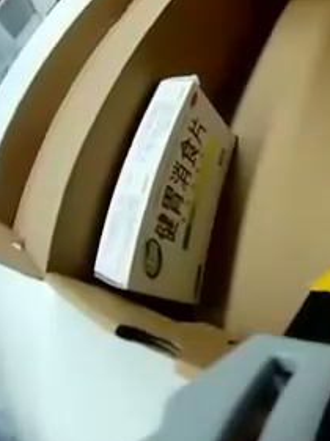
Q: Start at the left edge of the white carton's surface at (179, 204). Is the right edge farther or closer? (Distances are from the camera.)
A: Farther.
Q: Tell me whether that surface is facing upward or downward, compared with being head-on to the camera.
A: Down.
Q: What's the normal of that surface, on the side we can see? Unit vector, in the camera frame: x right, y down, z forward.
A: [0.76, 0.14, -0.64]
